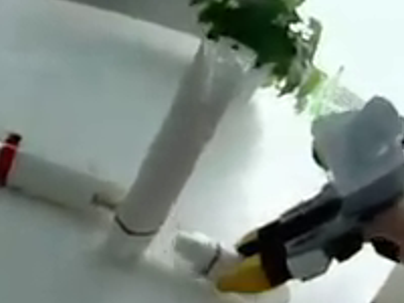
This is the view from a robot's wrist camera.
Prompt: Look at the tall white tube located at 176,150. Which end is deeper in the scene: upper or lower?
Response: Lower.

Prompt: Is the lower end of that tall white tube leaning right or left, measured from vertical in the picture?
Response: Left.

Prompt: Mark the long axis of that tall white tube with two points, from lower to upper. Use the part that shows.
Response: 116,259 and 230,40

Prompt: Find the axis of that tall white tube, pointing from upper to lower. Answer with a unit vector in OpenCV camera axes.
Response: x=-0.47, y=0.83, z=0.31

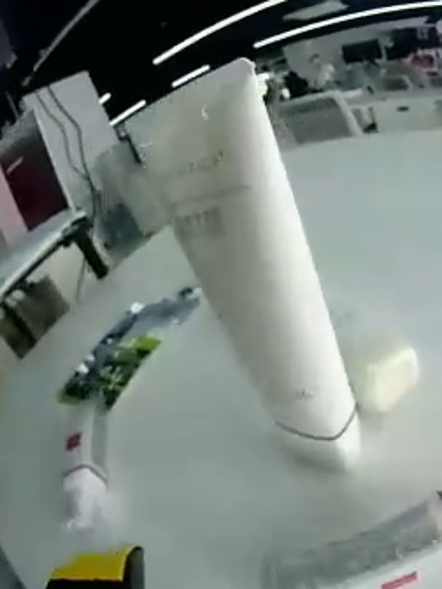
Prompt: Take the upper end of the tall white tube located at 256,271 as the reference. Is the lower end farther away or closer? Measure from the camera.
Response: Farther away.

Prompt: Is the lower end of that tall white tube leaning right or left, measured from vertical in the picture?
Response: Right.

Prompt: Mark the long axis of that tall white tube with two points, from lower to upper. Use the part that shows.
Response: 334,469 and 182,78

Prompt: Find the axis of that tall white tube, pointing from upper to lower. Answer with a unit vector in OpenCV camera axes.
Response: x=0.39, y=0.84, z=0.38

